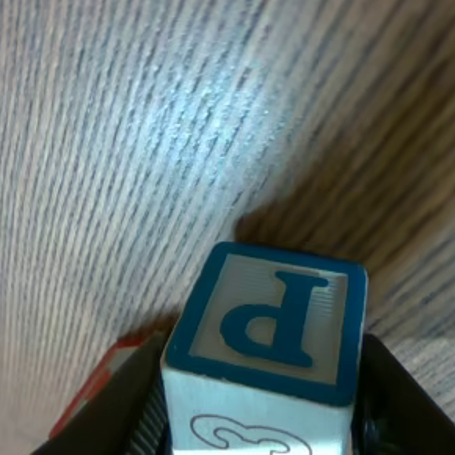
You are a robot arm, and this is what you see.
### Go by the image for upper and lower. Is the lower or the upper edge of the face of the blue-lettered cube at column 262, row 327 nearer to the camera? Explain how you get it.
Normal (right, down, forward): (-0.09, -0.68, -0.72)
Result: The lower edge

